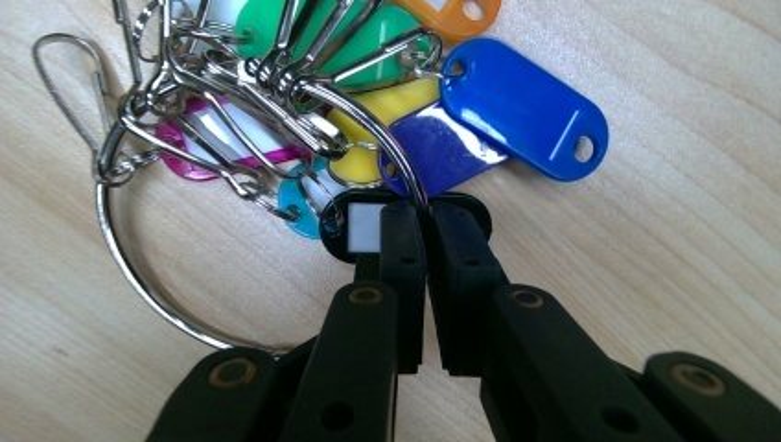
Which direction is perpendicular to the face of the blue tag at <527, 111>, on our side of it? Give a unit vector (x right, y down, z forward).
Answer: (-0.01, 0.22, -0.98)
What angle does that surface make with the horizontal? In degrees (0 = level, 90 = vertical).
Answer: 2°
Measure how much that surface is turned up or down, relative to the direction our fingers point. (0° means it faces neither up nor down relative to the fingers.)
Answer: 5° up
